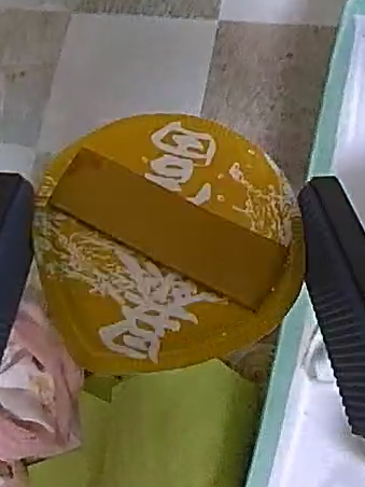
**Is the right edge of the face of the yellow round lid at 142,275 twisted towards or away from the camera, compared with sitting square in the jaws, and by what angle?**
8° towards

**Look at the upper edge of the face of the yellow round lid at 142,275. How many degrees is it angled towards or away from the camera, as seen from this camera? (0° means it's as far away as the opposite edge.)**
0°

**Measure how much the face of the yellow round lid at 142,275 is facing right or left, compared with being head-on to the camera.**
9° left

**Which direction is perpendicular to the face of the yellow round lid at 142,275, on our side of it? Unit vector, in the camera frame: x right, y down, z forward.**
x=-0.09, y=-0.05, z=-0.99

